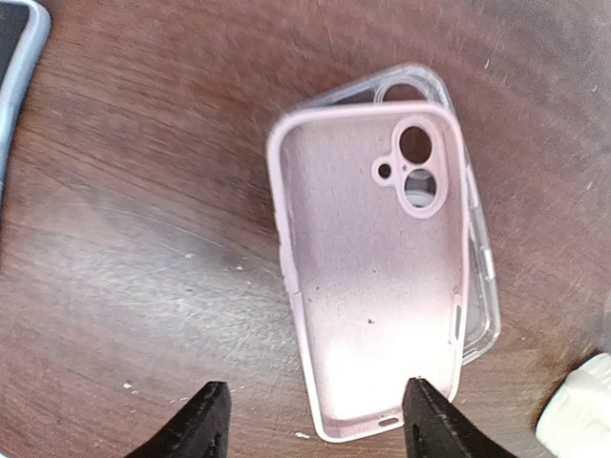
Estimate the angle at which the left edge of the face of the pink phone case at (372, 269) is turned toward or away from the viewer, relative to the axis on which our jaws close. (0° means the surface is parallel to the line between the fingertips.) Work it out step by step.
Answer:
Normal (right, down, forward): (0.14, 0.17, -0.97)
Line between the fingertips: (1.00, -0.02, -0.03)
Result: 10 deg toward
